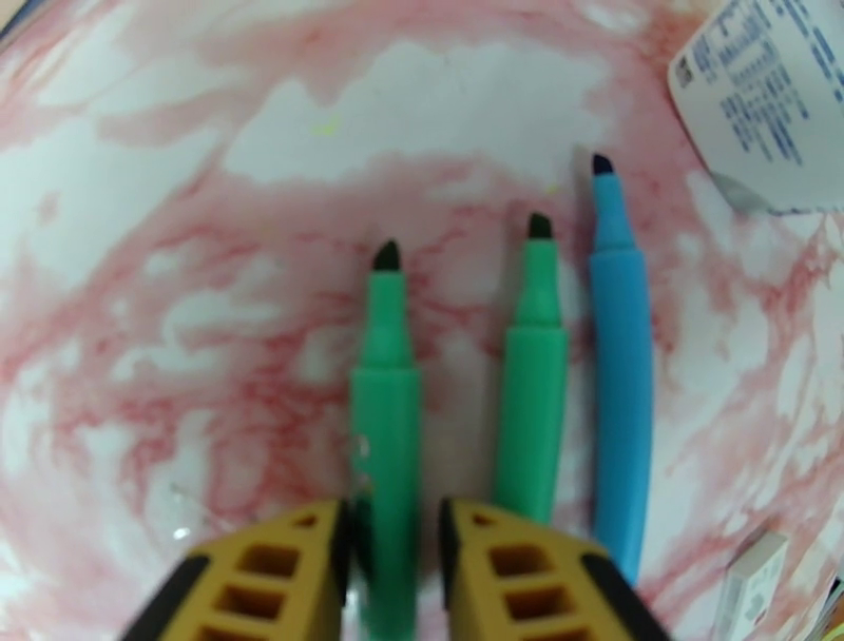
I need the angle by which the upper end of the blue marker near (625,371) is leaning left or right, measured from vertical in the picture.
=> Left by 2°.
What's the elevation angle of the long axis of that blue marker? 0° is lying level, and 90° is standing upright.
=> 2°.
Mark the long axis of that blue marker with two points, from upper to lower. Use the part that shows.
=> (598,155) and (612,585)
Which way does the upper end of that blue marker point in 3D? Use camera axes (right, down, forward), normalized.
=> x=-0.08, y=-1.00, z=0.02
